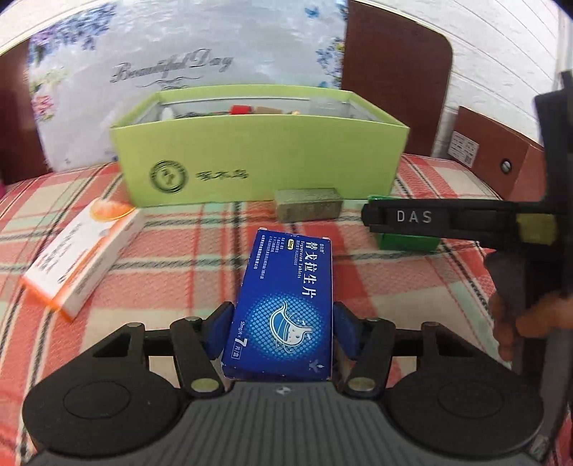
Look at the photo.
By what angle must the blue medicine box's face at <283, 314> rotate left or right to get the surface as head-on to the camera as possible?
turn it left by 5°
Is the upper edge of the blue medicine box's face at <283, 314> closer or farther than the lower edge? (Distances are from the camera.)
farther
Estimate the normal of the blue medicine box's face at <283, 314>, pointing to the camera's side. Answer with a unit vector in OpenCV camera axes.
[0.08, -0.75, -0.65]
